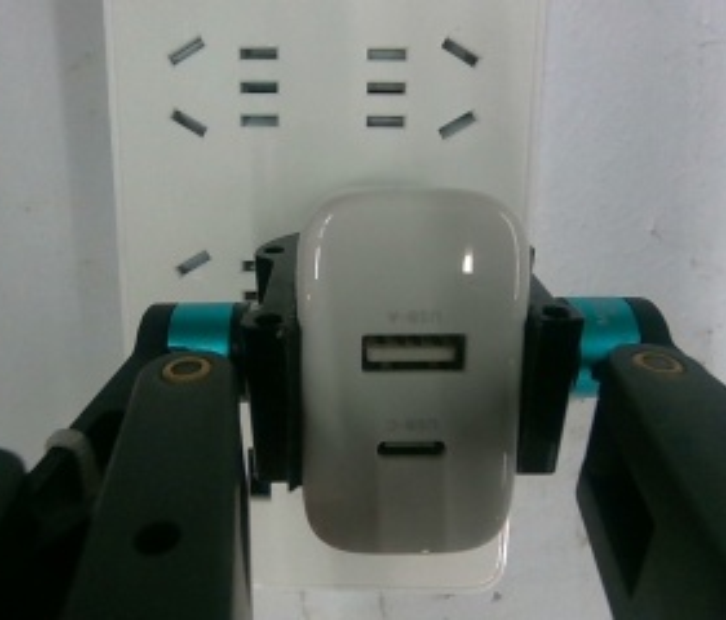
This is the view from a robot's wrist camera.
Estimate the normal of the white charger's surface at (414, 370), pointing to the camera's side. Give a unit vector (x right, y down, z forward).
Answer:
x=0.02, y=0.19, z=-0.98
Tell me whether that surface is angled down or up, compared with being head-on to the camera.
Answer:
down
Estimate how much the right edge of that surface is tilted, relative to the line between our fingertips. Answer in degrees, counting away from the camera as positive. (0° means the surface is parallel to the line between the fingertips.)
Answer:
-1
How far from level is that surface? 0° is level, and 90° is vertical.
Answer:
1°
